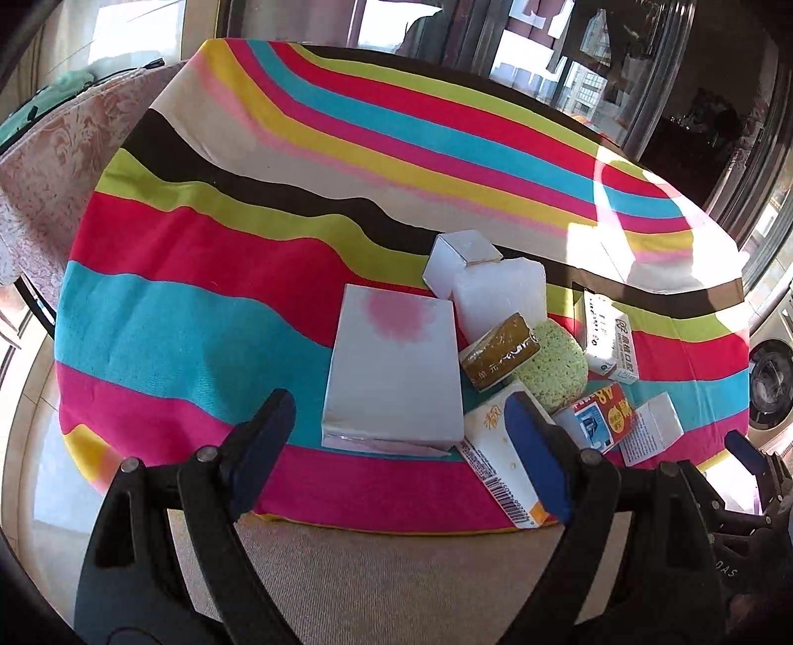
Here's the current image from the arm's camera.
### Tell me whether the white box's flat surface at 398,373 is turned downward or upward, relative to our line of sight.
up

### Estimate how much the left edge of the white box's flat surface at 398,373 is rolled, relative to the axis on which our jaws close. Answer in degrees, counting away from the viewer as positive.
-12

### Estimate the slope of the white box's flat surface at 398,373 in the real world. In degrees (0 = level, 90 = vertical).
1°

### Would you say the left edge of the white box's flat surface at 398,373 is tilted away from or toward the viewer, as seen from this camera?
toward

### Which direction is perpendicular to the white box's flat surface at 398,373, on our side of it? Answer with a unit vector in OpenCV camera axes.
[0.20, -0.59, -0.78]

